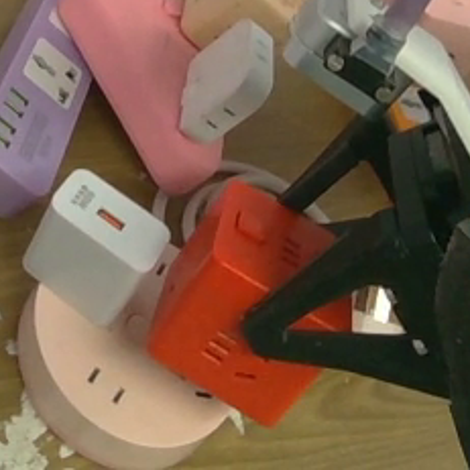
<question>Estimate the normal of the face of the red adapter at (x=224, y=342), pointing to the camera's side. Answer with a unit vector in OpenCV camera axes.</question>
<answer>(-0.10, 0.57, -0.81)</answer>
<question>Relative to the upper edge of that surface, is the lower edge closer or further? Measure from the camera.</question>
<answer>Further.</answer>
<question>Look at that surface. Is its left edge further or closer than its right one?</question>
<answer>Further.</answer>
